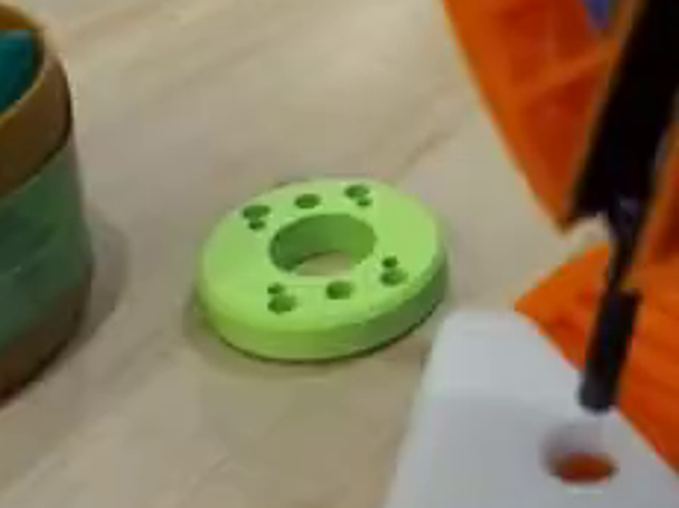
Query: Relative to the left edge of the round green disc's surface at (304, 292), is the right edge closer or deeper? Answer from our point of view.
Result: closer
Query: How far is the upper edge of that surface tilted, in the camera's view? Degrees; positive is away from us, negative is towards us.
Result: 49
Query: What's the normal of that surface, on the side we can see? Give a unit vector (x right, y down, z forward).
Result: (-0.12, -0.77, -0.63)
